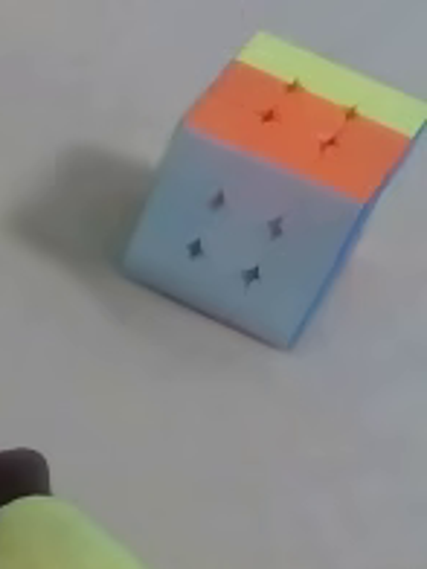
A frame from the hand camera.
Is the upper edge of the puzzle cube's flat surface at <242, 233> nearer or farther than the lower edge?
Nearer
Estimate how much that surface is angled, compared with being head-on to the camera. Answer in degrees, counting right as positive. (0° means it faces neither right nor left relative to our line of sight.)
-22
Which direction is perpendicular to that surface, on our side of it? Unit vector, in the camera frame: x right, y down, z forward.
x=-0.35, y=0.49, z=-0.80
